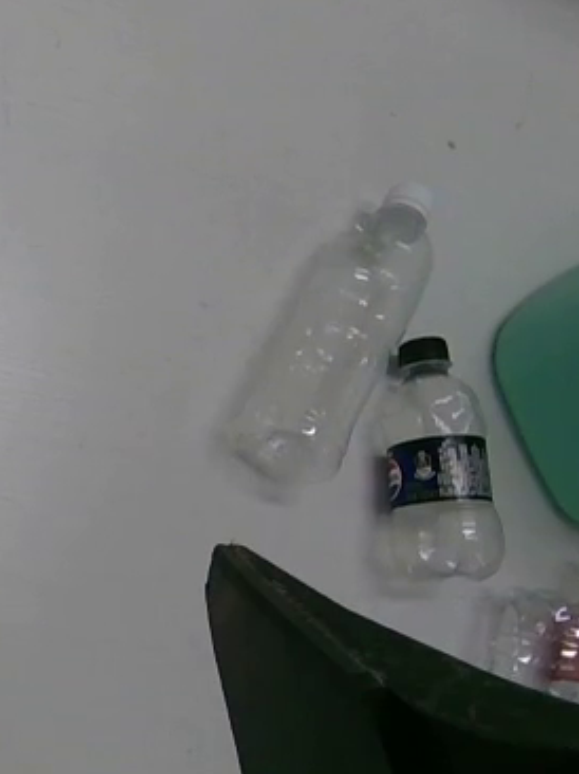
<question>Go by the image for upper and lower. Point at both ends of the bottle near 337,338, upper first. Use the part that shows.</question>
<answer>416,184 and 265,477</answer>
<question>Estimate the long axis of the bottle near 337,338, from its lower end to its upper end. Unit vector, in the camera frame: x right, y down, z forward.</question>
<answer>x=0.40, y=-0.81, z=0.42</answer>
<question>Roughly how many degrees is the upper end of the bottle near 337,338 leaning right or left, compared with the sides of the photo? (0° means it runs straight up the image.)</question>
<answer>right by 27°</answer>
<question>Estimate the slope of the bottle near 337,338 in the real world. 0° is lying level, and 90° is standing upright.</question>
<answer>3°</answer>
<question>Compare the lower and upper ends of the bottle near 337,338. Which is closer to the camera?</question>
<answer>lower</answer>
